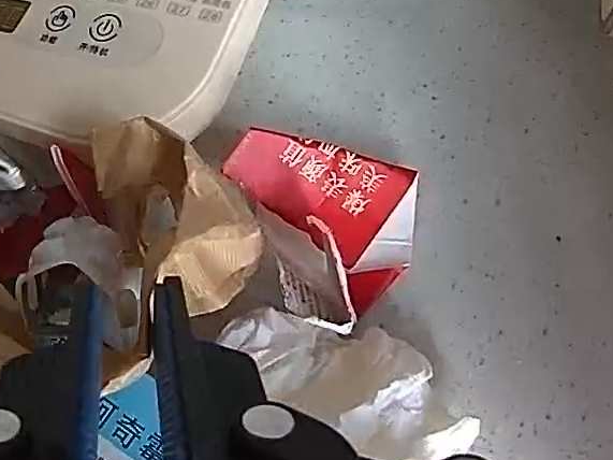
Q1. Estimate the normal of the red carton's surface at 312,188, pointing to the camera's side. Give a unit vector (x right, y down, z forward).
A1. x=0.18, y=0.16, z=-0.97

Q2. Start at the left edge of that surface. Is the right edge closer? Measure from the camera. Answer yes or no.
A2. no

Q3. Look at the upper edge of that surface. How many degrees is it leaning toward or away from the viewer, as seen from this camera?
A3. 6 degrees toward

